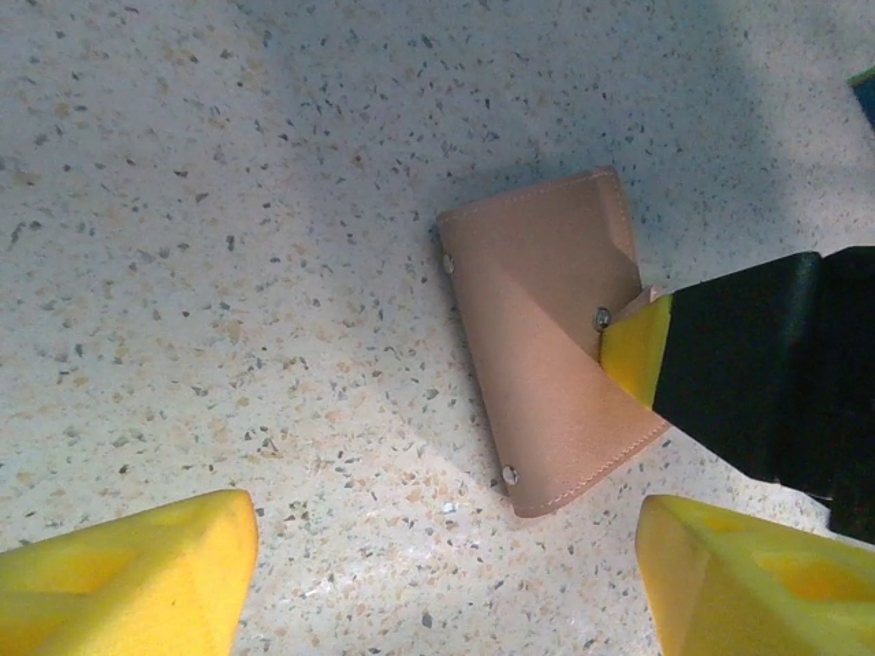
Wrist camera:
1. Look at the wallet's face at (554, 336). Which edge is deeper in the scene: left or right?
right
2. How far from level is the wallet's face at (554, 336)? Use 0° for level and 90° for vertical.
2°
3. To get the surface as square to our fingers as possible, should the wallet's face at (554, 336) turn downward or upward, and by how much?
turn it down by 29°
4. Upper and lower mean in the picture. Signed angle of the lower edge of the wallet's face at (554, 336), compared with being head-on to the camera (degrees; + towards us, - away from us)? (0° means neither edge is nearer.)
1
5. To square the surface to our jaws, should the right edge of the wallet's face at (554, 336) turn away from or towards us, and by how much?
turn it towards us by 27°
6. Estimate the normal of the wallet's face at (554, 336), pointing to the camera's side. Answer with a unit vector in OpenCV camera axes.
(0.43, -0.02, -0.90)
